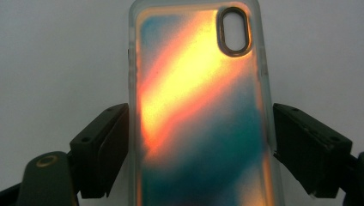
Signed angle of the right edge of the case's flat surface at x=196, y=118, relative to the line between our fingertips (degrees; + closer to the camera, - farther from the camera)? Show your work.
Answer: Normal (right, down, forward): [-0.03, -0.13, -0.99]
Line between the fingertips: [1.00, 0.00, 0.00]
Result: 1
